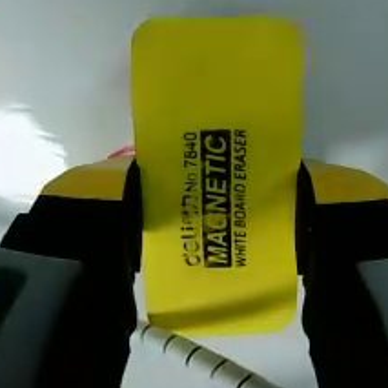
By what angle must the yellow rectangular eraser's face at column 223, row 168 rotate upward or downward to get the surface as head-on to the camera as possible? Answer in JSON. {"turn": "up", "degrees": 14}
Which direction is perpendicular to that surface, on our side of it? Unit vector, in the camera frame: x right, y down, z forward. x=-0.07, y=0.30, z=-0.95
